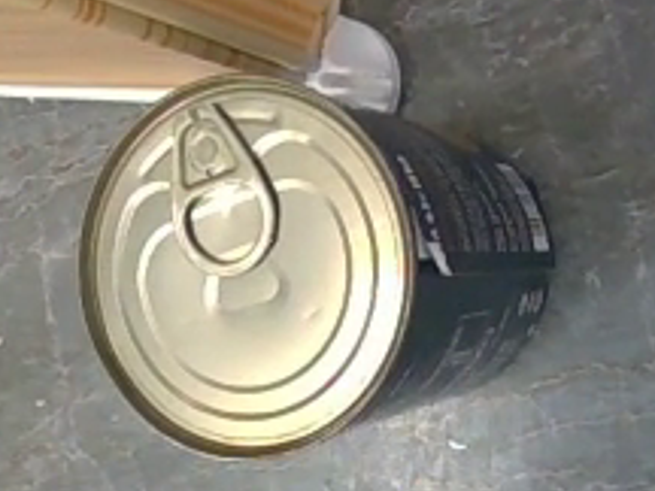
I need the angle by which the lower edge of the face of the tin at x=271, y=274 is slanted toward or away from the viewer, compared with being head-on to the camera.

away by 1°

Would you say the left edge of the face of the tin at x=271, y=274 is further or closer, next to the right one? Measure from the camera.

further

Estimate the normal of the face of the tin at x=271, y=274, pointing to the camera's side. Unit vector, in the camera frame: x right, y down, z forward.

[-0.40, -0.01, -0.92]

